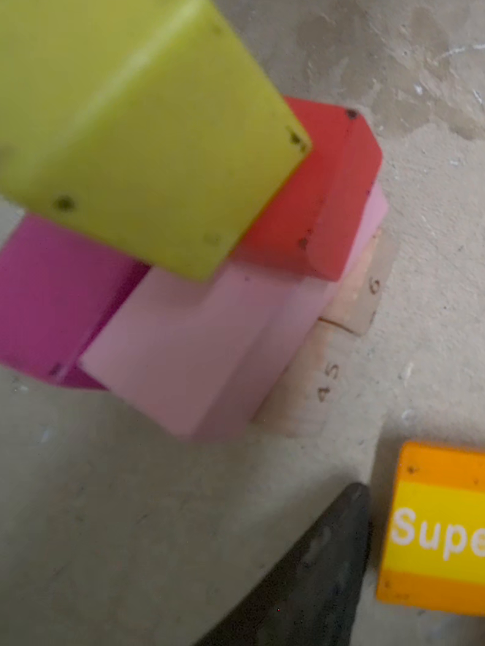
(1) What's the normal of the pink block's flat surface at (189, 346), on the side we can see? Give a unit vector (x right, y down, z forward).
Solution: (-0.53, -0.21, -0.82)
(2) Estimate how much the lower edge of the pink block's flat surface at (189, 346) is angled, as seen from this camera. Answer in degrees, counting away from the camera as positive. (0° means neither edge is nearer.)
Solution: -12
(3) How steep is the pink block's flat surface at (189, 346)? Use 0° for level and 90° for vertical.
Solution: 0 degrees
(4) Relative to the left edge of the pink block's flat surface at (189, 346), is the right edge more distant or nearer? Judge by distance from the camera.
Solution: Nearer
